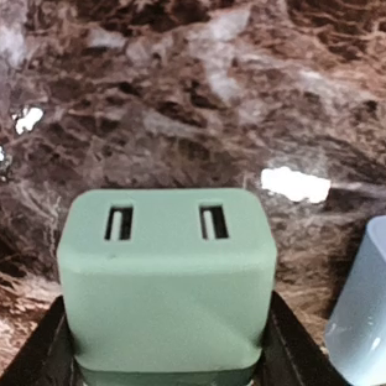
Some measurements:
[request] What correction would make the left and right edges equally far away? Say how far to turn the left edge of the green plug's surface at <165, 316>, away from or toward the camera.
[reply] turn it 2 degrees away from the camera
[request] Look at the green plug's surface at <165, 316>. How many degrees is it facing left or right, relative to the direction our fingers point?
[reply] 2 degrees right
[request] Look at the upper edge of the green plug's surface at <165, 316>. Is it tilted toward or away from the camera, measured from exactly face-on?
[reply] toward
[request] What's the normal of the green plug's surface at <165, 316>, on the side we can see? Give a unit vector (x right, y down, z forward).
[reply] x=0.09, y=0.48, z=-0.87
